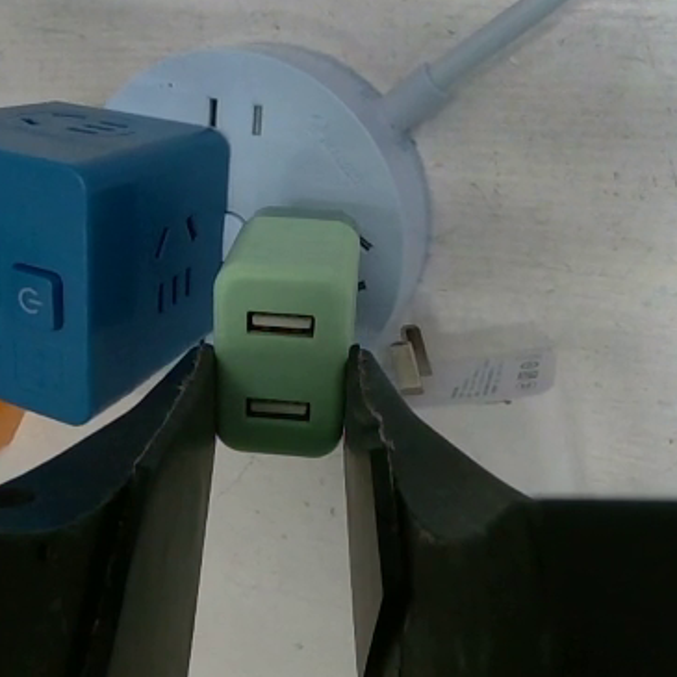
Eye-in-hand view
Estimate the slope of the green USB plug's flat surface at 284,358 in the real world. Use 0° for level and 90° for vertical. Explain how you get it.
Normal (right, down, forward): x=-0.04, y=0.40, z=-0.92
Up: x=-0.30, y=0.37, z=-0.88
Result: 16 degrees
